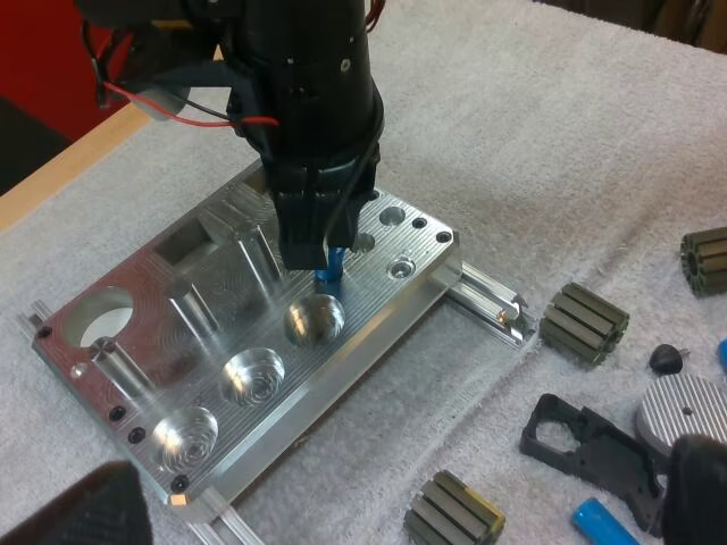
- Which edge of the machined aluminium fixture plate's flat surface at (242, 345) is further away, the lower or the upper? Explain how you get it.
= Normal (right, down, forward): (-0.19, -0.59, -0.79)
Result: upper
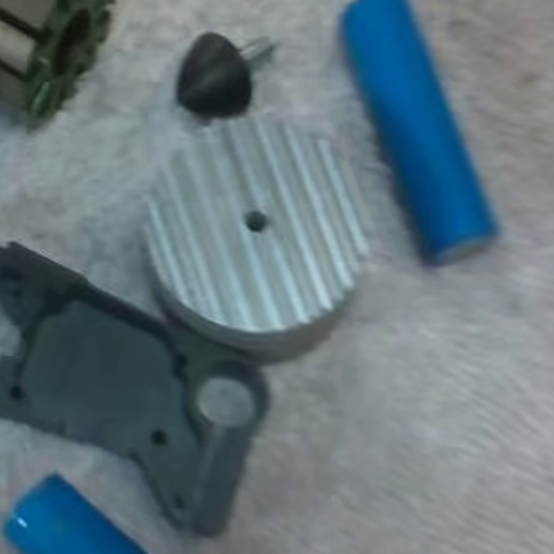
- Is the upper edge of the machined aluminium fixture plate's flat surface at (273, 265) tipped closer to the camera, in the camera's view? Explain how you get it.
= Normal (right, down, forward): (-0.01, -0.33, -0.94)
Result: no
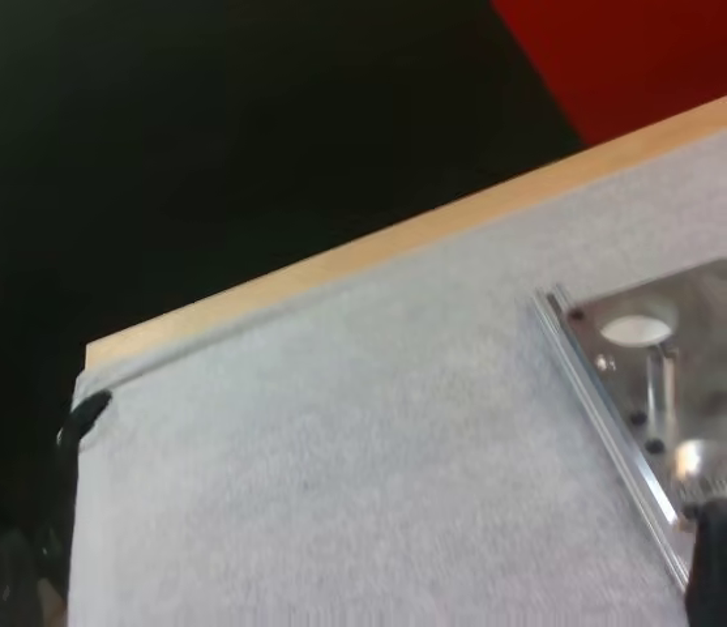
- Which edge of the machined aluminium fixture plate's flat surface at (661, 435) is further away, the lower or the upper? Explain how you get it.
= Normal (right, down, forward): (-0.30, -0.67, -0.68)
Result: upper
